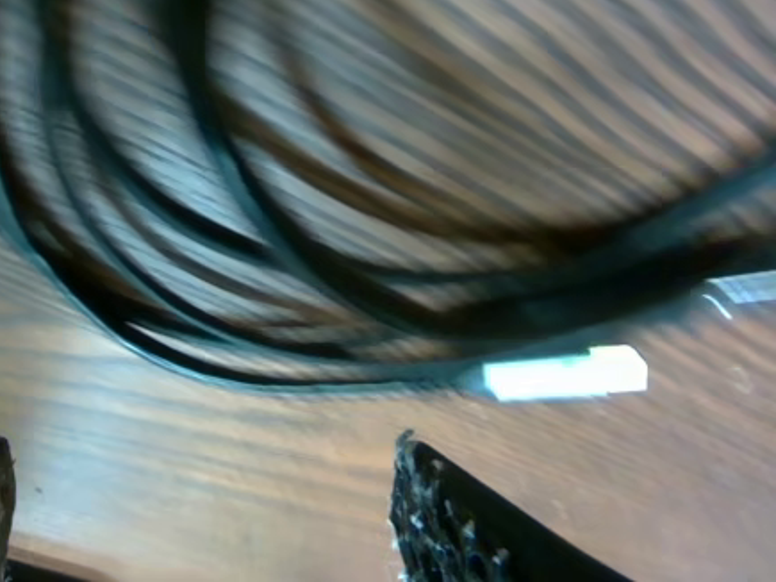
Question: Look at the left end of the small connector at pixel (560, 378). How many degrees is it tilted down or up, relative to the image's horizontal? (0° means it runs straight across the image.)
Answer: 7 deg down

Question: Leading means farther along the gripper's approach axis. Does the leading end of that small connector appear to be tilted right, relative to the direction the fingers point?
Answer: No

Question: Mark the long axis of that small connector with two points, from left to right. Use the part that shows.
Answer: (482, 388) and (647, 368)

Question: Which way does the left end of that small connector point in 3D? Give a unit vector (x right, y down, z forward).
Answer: [-0.97, 0.20, 0.12]

